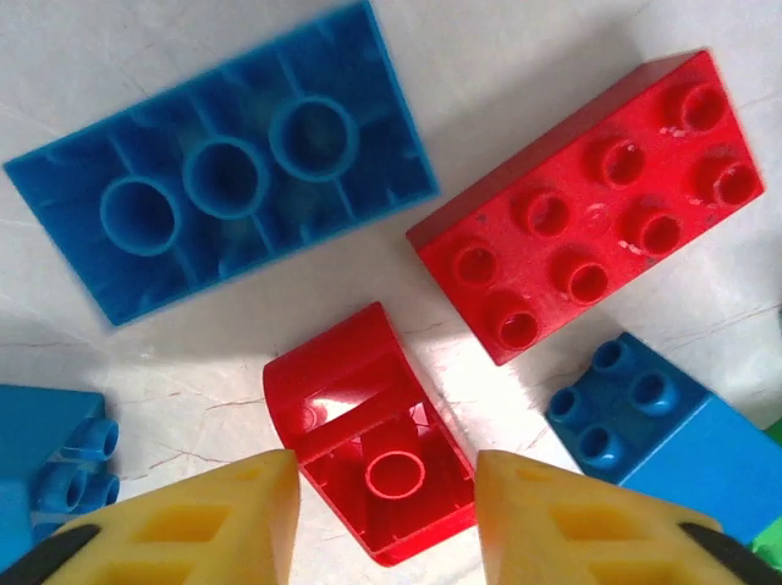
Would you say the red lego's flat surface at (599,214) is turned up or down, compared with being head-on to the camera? Down.
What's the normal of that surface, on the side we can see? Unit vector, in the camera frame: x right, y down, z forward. (0.06, 0.30, -0.95)
